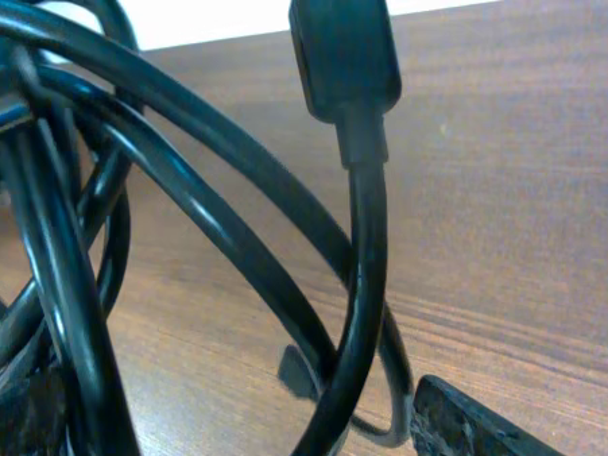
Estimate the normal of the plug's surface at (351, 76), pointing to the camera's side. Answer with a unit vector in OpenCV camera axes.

[0.08, 0.10, -0.99]

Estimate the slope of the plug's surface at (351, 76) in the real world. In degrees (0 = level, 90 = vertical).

44 degrees

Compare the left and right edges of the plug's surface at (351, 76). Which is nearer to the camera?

The left edge

